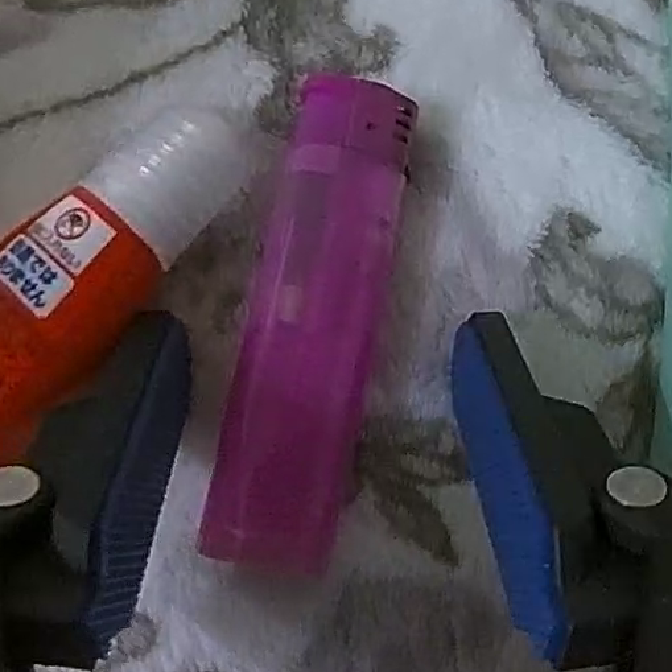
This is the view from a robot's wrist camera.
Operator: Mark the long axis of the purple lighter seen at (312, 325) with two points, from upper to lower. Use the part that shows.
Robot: (361, 79) and (261, 568)
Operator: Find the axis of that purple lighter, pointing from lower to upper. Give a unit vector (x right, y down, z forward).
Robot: (0.18, -0.96, 0.21)
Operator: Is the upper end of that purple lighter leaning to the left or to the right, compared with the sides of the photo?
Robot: Right
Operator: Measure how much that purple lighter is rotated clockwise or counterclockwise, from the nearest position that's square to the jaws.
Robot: CW by 15 degrees
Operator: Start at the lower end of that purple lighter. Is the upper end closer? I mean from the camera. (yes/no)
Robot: No
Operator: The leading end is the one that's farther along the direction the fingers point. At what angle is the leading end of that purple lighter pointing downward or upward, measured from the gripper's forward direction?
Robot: Up by 48 degrees
